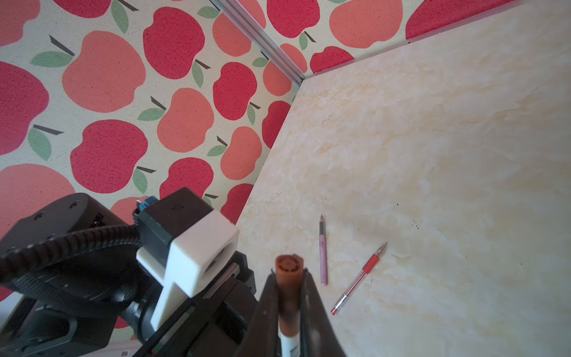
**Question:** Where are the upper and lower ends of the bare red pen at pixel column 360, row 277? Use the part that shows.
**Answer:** column 386, row 242 and column 331, row 313

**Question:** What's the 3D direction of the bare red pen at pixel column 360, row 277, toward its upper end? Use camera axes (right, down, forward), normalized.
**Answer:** (0.56, -0.81, -0.18)

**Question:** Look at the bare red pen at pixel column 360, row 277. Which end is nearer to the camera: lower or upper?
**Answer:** The upper end

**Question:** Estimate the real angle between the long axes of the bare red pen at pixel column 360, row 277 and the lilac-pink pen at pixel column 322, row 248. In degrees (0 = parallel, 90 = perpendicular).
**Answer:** 51 degrees

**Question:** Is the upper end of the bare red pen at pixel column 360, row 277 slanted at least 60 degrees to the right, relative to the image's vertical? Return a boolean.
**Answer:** False

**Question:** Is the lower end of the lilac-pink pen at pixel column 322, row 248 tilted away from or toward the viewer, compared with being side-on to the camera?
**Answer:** Toward the viewer

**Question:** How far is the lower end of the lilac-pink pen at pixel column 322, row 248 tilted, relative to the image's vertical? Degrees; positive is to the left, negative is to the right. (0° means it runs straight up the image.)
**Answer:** -2

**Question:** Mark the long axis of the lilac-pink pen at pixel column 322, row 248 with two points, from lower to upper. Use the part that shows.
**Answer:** column 324, row 285 and column 321, row 214

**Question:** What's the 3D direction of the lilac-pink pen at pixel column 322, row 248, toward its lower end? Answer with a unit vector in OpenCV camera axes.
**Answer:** (-0.06, 0.85, -0.52)

